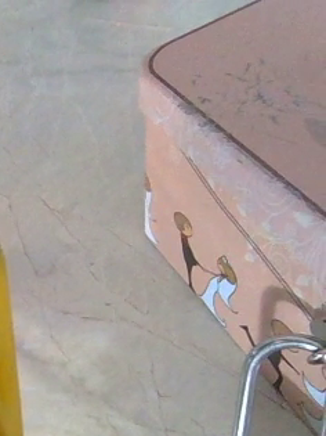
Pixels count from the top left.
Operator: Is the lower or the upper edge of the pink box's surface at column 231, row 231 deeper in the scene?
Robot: lower
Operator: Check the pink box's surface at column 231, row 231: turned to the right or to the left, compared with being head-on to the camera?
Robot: left
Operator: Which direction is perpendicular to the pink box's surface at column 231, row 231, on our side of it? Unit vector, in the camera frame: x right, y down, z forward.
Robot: (-0.86, 0.38, -0.33)
